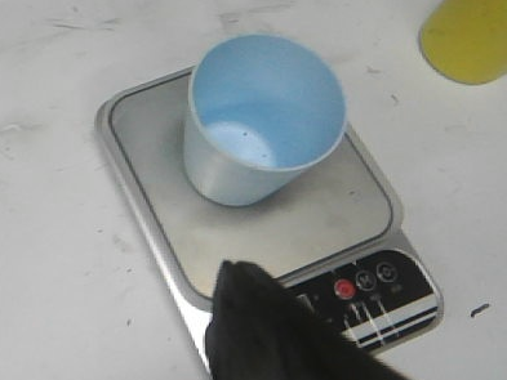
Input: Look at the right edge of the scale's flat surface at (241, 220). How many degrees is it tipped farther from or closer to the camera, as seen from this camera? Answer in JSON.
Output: {"direction": "farther", "degrees": 15}
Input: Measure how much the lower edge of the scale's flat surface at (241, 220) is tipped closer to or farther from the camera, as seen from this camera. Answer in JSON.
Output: {"direction": "closer", "degrees": 18}
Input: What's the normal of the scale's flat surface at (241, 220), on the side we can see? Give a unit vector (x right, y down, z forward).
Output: (0.26, -0.35, -0.90)
